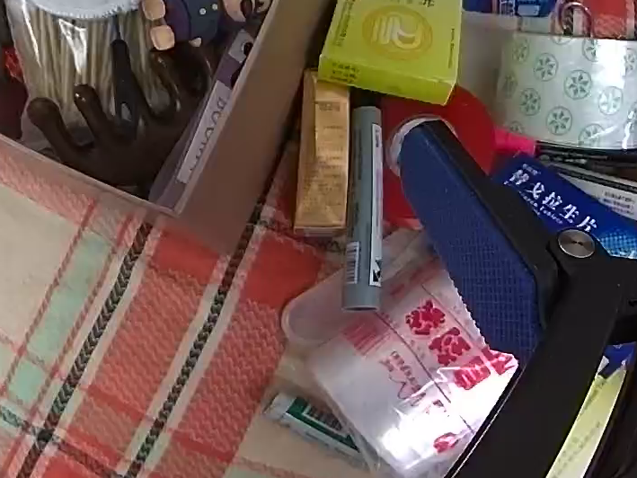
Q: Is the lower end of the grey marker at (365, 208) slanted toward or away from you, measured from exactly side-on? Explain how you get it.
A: Ends: lower (361, 311); upper (364, 105)
Axis, upper to lower (right, down, forward): x=-0.03, y=0.96, z=-0.29
Result: toward me
